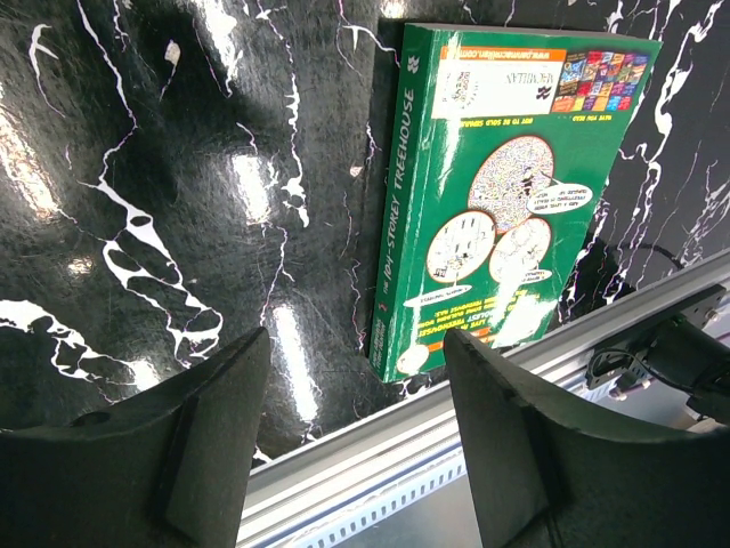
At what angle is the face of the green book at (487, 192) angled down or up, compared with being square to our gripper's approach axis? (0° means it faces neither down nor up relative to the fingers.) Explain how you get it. Normal (right, down, forward): x=0.40, y=0.54, z=-0.74
Fingers: x=0.01, y=-0.76, z=0.66
Result: 13° up
